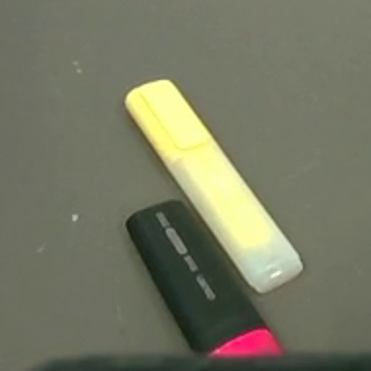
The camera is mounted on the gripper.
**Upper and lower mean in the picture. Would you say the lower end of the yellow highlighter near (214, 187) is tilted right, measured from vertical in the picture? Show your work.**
Ends: lower (280, 286); upper (145, 83)
Result: yes

